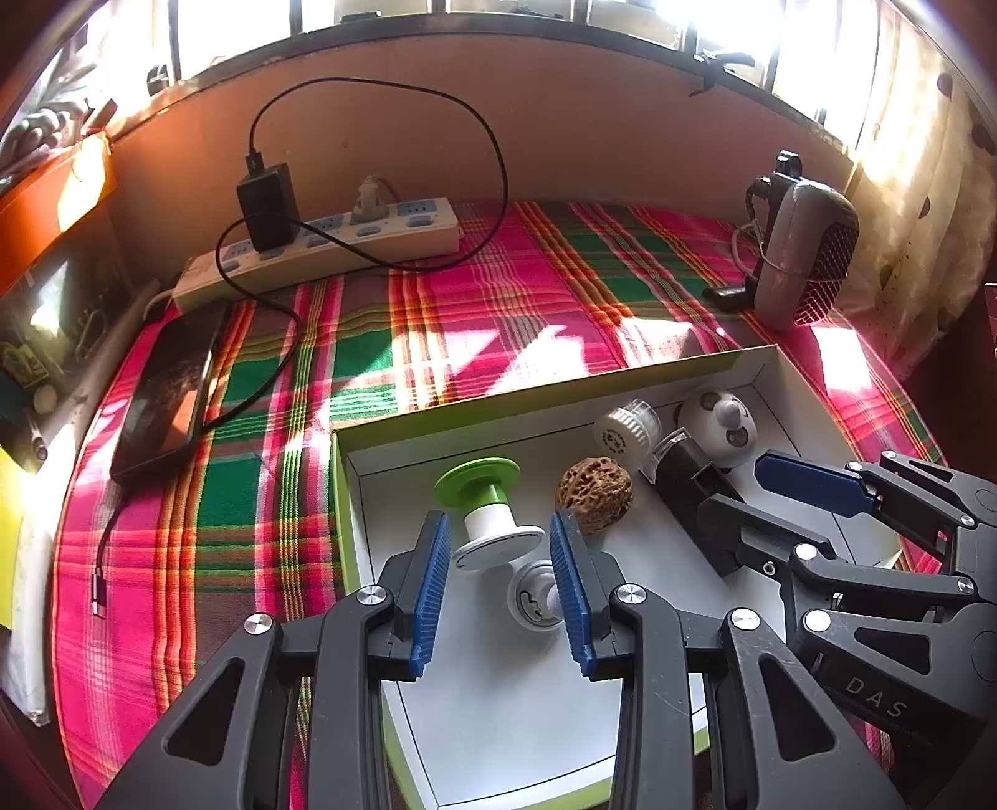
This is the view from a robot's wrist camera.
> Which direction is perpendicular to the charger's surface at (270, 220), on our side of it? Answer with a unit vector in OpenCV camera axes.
x=0.36, y=0.73, z=-0.58
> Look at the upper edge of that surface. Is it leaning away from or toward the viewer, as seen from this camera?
Toward
